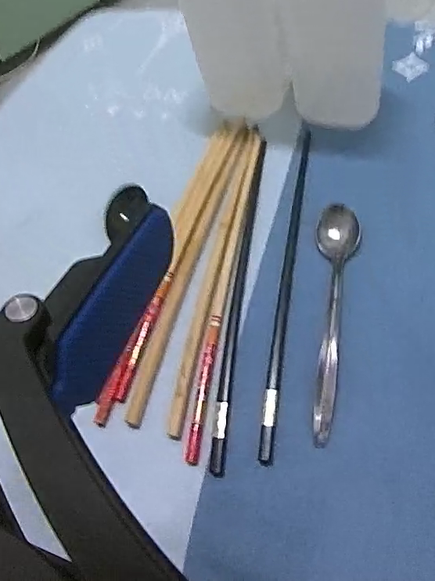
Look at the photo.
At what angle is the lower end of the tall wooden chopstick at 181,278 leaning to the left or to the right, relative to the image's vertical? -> 21 degrees left
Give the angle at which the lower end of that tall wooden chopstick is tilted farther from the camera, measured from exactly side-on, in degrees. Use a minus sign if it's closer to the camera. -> -26
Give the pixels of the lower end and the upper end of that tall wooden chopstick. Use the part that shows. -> 129,425 and 242,131
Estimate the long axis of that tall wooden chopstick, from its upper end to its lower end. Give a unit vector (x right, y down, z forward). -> (-0.30, 0.87, -0.40)
